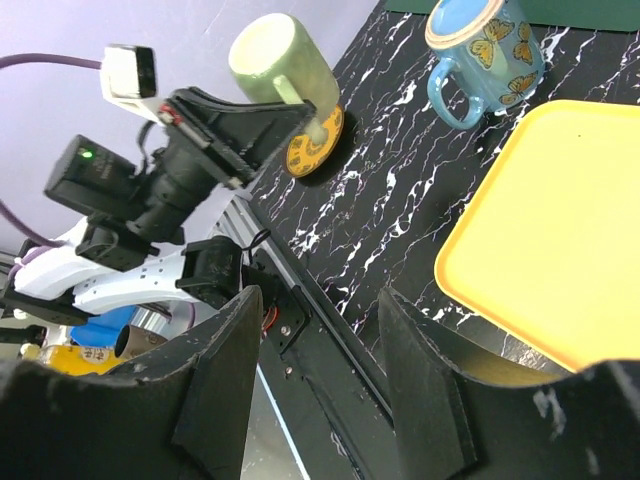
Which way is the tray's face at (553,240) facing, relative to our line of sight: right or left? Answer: Left
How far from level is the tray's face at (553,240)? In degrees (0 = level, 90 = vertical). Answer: 1 degree
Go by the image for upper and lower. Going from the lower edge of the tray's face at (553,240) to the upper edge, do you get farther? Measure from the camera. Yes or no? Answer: Yes
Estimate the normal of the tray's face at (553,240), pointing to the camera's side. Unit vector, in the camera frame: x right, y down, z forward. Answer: (-0.69, -0.36, -0.62)
